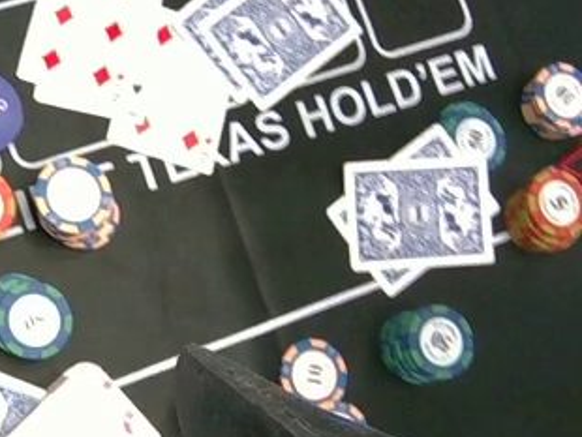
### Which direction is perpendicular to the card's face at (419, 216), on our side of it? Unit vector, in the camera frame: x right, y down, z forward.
x=0.48, y=-0.08, z=-0.88

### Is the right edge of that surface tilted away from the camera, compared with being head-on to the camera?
Yes

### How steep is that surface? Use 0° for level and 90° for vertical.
6°

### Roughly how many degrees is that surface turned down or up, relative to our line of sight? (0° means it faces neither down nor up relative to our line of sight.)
Up by 5°

